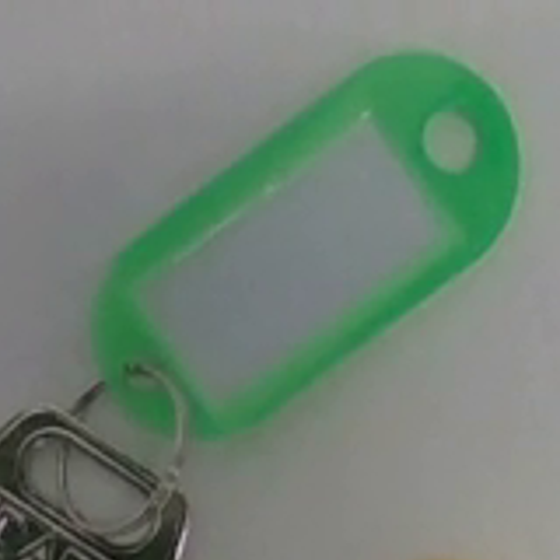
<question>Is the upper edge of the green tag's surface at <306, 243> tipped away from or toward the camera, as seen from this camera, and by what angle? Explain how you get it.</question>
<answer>Normal (right, down, forward): [-0.02, -0.23, -0.97]
Result: 14 degrees away from the camera</answer>
